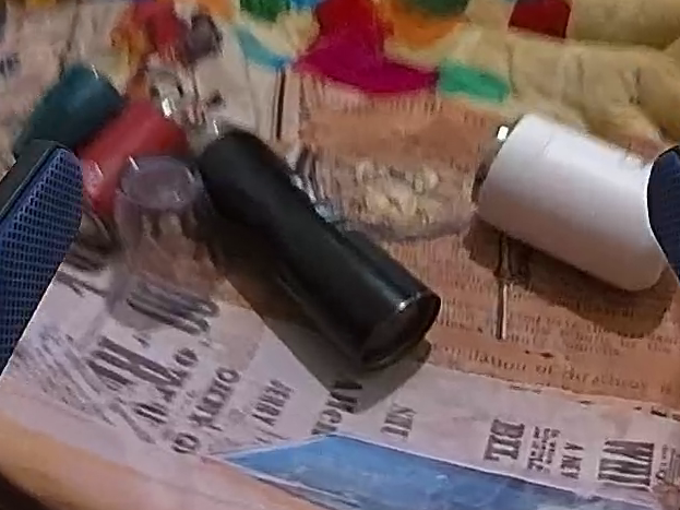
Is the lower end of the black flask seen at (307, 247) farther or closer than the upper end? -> closer
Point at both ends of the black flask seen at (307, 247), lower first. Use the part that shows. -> (412, 350) and (206, 138)
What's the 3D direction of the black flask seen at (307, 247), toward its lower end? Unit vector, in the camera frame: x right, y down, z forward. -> (0.63, 0.64, -0.44)
